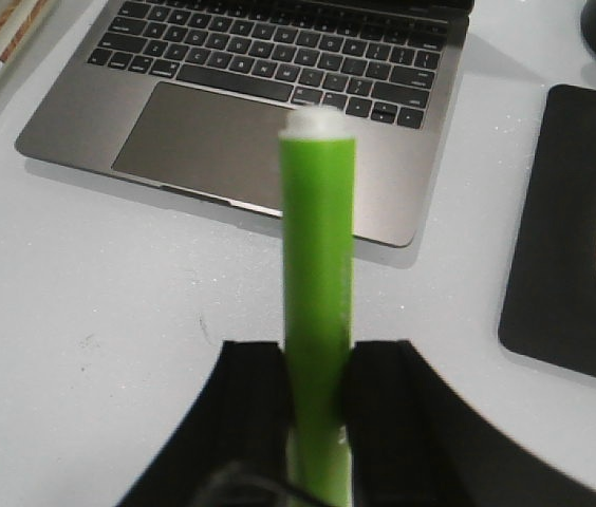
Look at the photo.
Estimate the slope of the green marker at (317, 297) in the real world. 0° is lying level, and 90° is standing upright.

39°

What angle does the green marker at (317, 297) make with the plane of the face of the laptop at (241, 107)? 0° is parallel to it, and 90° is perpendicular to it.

42°

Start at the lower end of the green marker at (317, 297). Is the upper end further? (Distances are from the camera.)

no

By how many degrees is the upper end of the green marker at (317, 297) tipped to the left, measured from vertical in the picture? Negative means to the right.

1

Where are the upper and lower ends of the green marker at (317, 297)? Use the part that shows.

(314, 107) and (320, 506)

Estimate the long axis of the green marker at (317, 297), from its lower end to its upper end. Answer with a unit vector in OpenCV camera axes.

x=-0.02, y=-0.95, z=-0.30

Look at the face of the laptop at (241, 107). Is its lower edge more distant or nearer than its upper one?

nearer

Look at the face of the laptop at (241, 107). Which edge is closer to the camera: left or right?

the right edge

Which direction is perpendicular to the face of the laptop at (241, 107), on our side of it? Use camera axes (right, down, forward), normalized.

x=-0.10, y=-0.41, z=-0.91

